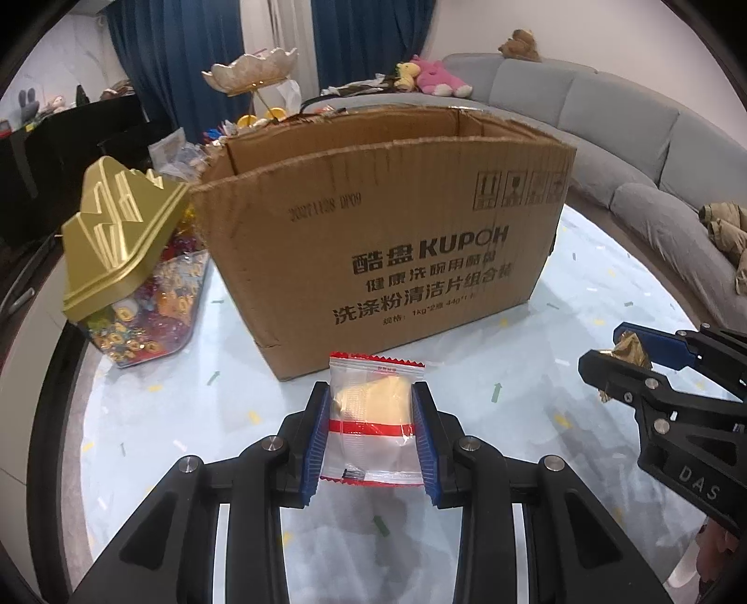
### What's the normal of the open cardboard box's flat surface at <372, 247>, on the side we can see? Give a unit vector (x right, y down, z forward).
x=0.32, y=0.66, z=-0.68

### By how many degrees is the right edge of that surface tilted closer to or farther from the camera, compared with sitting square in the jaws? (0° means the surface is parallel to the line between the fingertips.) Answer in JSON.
{"direction": "farther", "degrees": 18}

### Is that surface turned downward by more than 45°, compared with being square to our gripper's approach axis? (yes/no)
no

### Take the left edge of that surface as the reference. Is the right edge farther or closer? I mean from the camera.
farther

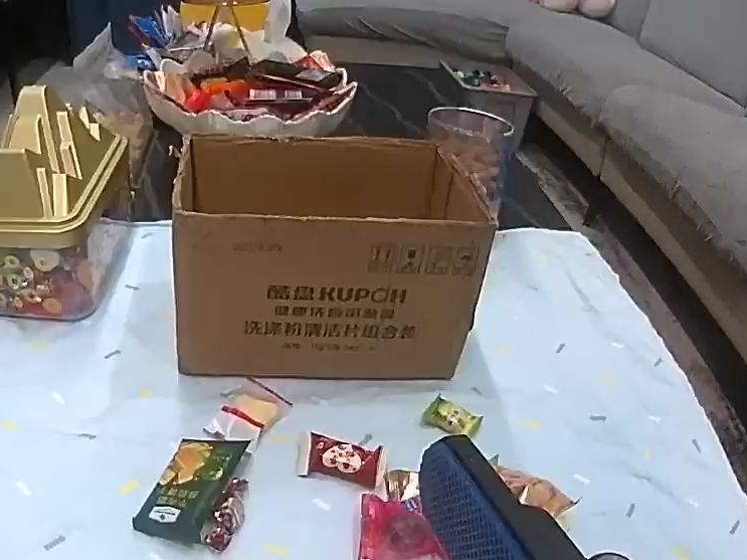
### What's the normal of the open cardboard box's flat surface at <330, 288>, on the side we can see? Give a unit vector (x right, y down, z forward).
x=0.15, y=0.58, z=-0.80

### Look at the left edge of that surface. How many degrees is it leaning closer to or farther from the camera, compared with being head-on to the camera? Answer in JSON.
{"direction": "closer", "degrees": 7}

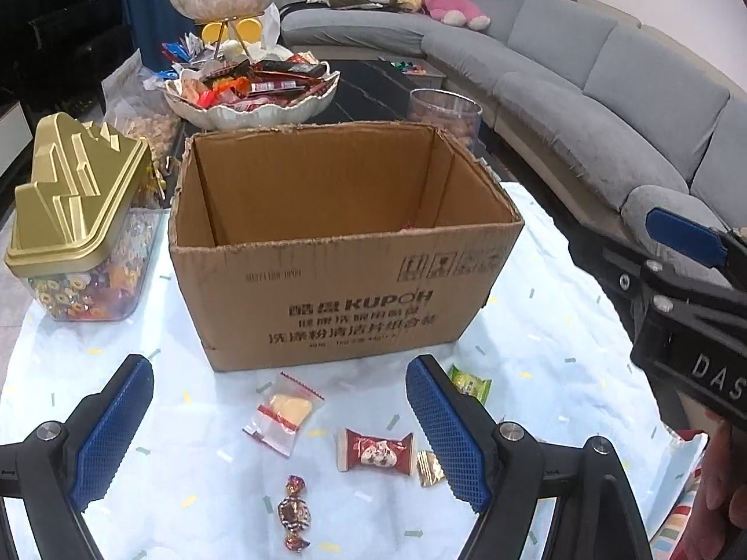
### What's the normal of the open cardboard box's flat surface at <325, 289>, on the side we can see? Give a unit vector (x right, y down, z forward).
x=0.25, y=0.76, z=-0.60

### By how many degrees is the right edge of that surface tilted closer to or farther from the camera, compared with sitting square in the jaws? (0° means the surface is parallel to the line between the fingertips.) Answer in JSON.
{"direction": "farther", "degrees": 5}

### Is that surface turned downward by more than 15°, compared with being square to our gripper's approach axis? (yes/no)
yes

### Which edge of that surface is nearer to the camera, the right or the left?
the left edge

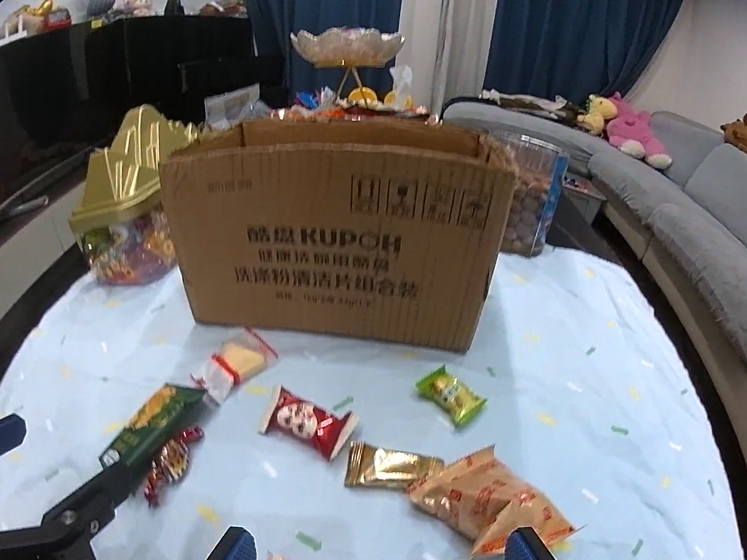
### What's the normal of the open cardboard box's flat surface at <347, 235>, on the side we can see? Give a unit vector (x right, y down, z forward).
x=-0.14, y=0.54, z=-0.83

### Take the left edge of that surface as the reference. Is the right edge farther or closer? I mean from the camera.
closer

